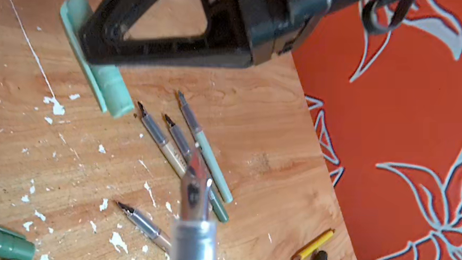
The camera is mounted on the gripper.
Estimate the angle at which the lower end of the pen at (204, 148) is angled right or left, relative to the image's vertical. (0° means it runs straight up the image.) right by 25 degrees
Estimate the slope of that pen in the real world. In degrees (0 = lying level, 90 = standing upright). 2 degrees
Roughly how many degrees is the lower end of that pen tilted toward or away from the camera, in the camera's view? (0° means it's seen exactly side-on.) toward by 1 degree
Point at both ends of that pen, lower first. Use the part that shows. (230, 202) and (177, 91)
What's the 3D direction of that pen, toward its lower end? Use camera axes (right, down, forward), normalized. [0.46, 0.89, -0.02]
